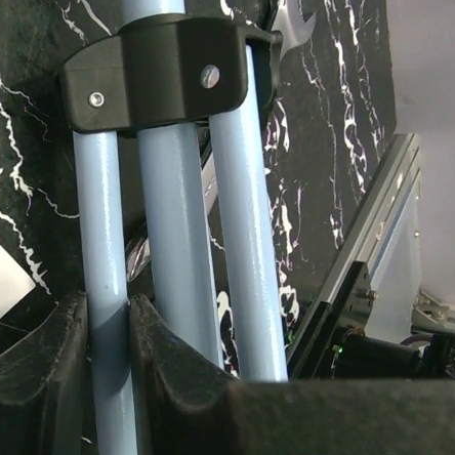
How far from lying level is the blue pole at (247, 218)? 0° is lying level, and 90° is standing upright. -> 7 degrees
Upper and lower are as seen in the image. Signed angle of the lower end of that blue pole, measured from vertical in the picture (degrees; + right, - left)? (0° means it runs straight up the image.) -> 6
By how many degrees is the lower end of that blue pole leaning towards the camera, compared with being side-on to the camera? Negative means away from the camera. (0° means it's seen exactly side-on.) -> -4
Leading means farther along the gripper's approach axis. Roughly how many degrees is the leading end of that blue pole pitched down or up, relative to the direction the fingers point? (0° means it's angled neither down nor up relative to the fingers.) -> Up by 45 degrees
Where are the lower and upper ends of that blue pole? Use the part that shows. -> (263, 381) and (230, 51)
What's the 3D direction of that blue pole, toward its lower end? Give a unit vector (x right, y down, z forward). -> x=0.11, y=0.99, z=0.08
